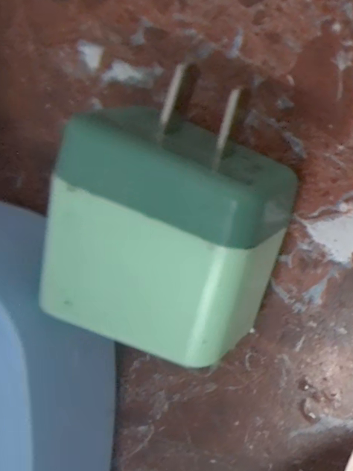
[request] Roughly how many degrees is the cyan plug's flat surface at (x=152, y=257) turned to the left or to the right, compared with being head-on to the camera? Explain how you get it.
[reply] Normal (right, down, forward): x=-0.53, y=0.29, z=-0.80
Result: 35 deg left
